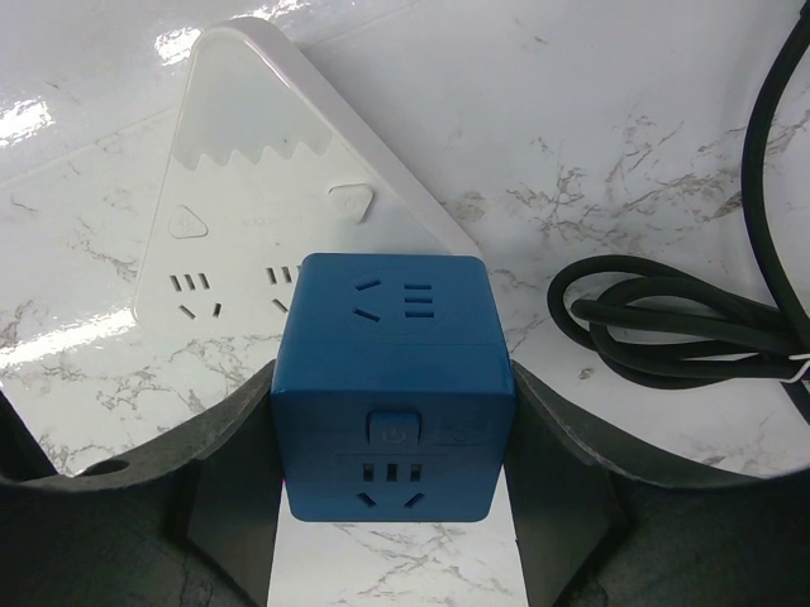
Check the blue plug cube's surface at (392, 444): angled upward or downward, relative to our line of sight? Down
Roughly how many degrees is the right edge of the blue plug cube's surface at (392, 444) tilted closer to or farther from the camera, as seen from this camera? Farther by 1°
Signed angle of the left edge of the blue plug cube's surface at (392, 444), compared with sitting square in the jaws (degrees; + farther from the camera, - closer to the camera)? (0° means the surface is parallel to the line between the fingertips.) -1
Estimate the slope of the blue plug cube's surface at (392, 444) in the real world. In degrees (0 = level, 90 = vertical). 15°
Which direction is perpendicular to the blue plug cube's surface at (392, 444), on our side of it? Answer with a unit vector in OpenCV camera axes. x=0.03, y=0.55, z=-0.83
